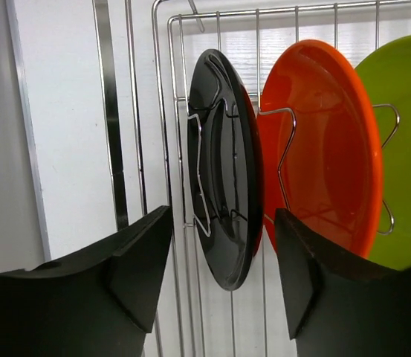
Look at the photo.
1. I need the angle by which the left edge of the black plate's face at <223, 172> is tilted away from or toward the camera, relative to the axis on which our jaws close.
away by 65°
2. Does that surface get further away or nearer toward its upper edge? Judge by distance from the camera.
nearer
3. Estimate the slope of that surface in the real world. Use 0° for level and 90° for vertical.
59°
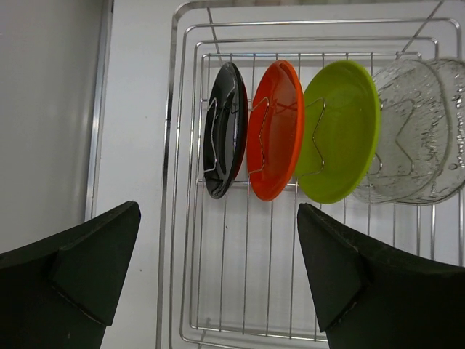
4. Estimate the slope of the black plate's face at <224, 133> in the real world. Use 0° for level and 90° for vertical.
60°
